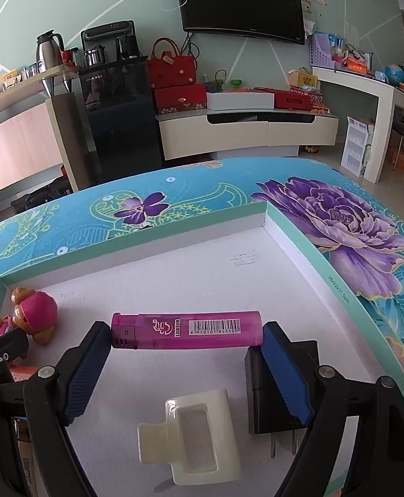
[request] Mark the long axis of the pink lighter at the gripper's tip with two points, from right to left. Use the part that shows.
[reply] column 262, row 328 and column 111, row 331
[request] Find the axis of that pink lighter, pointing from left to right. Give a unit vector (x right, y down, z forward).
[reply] (1.00, -0.03, 0.06)
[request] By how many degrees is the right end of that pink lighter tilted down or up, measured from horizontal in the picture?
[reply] 1° up
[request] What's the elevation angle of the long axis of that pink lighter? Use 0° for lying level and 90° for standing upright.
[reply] 4°
